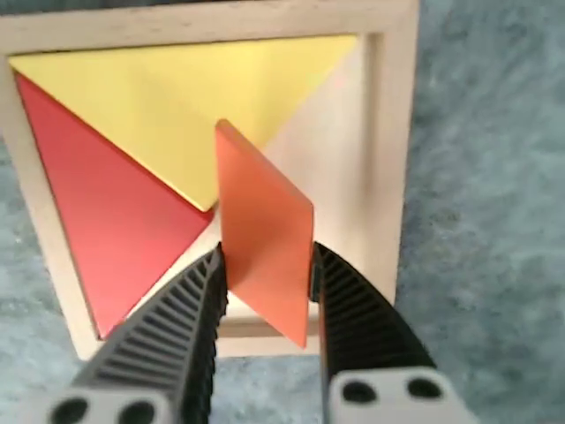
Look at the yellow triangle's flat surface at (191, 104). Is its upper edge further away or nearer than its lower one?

nearer

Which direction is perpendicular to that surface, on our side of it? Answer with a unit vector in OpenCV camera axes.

[-0.01, 0.41, -0.91]

